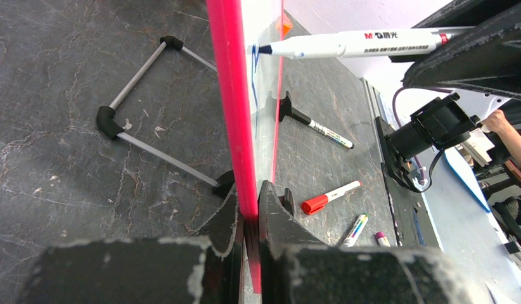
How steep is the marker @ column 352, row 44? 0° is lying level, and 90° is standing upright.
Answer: 34°
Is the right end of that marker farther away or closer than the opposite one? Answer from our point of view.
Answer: Farther away
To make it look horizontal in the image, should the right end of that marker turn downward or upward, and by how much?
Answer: Turn it 3° downward
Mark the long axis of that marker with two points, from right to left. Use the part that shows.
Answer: column 470, row 38 and column 258, row 50
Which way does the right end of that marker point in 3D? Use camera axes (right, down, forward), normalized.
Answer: (0.98, -0.12, 0.17)
